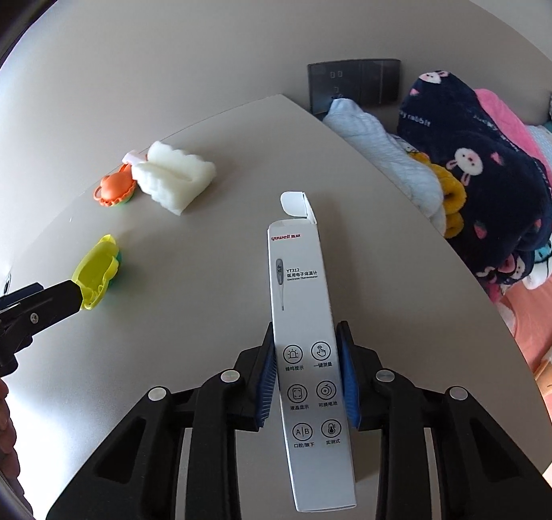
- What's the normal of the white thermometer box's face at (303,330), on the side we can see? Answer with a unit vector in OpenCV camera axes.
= (-0.09, -0.47, -0.88)
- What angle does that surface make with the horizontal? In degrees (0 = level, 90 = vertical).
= 5 deg
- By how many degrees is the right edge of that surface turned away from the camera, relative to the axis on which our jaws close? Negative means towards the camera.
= 1
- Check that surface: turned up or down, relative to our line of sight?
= Up
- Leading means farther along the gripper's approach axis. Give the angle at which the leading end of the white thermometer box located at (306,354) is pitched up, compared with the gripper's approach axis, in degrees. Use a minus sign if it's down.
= 49
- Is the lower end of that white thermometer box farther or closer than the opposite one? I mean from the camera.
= Closer
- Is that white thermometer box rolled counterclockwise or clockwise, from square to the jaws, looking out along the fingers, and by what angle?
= 10 deg counterclockwise
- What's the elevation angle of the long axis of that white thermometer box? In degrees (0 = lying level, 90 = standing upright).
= 1 deg
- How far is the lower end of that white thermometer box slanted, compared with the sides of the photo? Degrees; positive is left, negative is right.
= -7
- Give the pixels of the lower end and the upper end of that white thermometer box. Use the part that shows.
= (328,511) and (287,191)
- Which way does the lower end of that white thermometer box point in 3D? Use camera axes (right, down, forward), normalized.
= (0.06, 0.87, -0.48)
